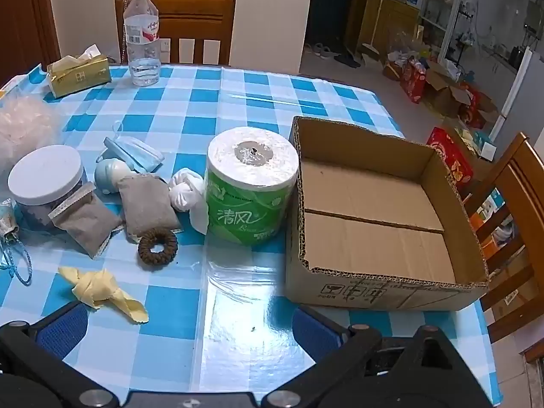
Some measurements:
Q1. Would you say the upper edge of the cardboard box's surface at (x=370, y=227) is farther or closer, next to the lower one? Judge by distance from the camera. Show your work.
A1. Normal (right, down, forward): [0.17, -0.68, -0.71]
Result: farther

